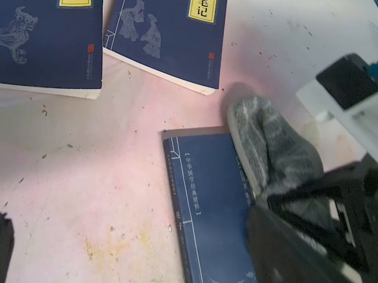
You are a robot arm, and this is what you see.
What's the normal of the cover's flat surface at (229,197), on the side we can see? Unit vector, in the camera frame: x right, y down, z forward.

[0.53, -0.14, -0.84]

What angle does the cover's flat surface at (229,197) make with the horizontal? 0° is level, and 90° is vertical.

2°

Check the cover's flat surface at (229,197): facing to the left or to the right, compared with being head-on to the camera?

right

